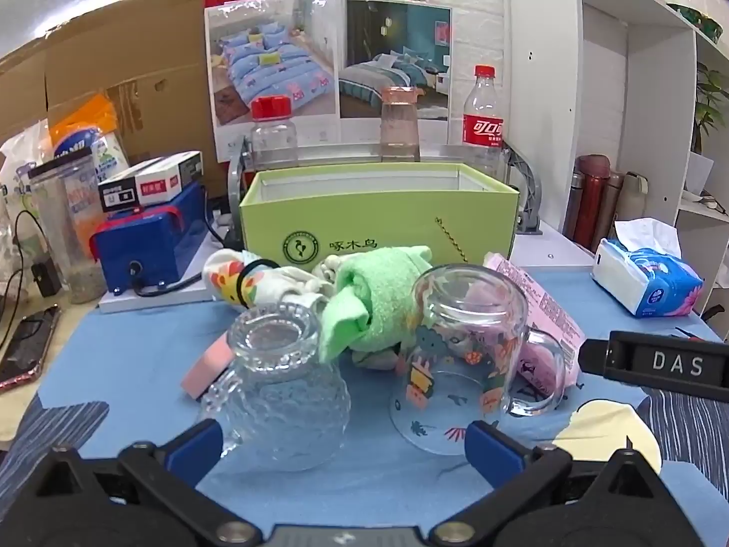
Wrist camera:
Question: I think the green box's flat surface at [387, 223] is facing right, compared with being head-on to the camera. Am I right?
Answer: Yes

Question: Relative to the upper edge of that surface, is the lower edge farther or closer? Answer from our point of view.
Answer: Farther

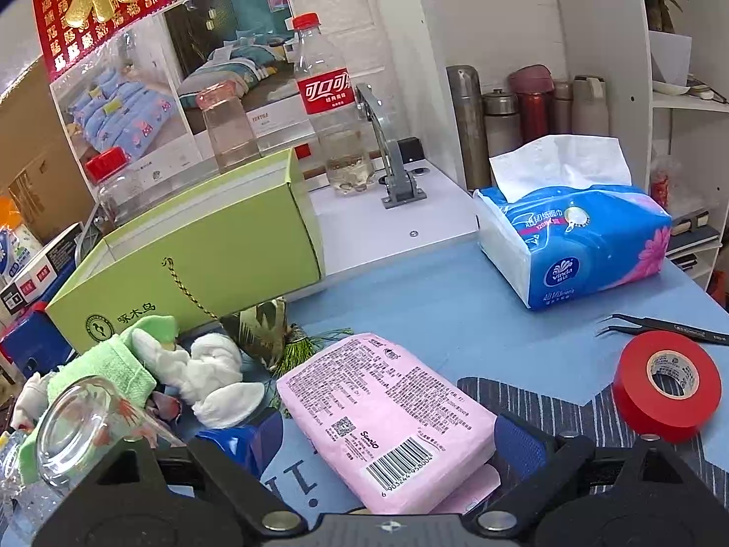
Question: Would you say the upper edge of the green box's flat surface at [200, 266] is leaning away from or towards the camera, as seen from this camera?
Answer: Towards

